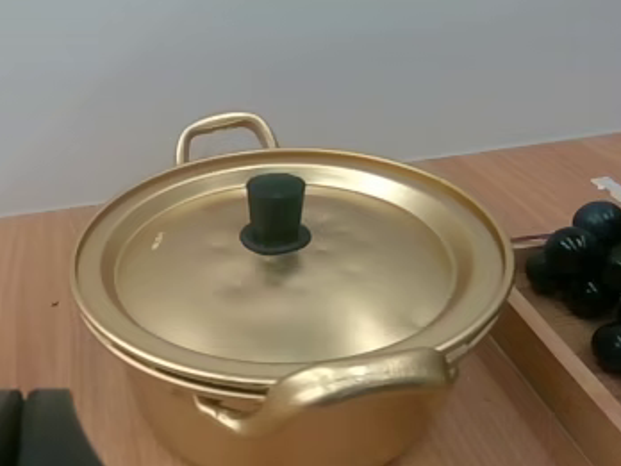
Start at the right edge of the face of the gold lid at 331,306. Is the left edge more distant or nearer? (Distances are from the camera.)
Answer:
Nearer.
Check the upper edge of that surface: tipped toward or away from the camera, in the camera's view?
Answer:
Away.
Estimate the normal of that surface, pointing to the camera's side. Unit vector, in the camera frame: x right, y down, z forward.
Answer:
x=0.07, y=-0.87, z=-0.49
